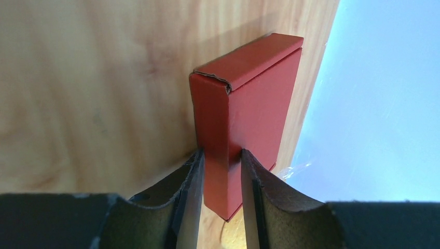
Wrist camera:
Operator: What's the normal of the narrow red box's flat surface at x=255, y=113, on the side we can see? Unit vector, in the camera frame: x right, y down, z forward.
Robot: x=0.78, y=0.36, z=-0.50
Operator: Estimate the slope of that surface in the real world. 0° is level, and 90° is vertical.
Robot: 1 degree.
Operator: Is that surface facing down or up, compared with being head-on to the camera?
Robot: Down.
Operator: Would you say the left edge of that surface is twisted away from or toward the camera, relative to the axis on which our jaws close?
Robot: Toward.
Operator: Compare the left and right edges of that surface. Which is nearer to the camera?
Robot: Left.
